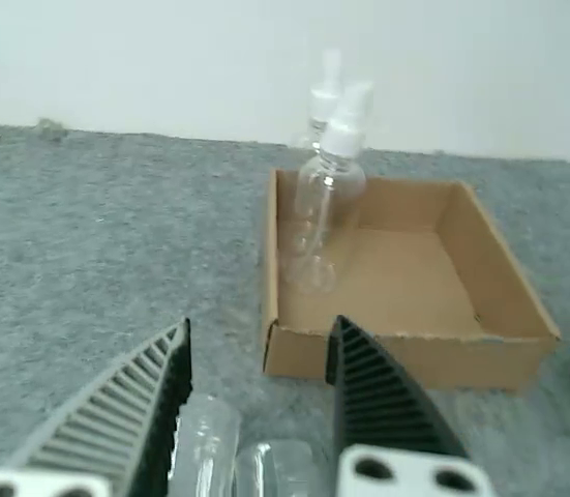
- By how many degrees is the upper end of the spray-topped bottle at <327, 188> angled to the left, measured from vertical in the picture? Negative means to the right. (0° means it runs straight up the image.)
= -17
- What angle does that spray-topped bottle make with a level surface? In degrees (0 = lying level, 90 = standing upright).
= 83°
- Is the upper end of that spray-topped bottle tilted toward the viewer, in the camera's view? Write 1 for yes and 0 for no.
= 1
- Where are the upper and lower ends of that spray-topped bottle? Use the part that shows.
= <360, 81> and <296, 287>
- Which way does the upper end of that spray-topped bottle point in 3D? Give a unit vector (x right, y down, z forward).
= (0.15, -0.62, -0.77)
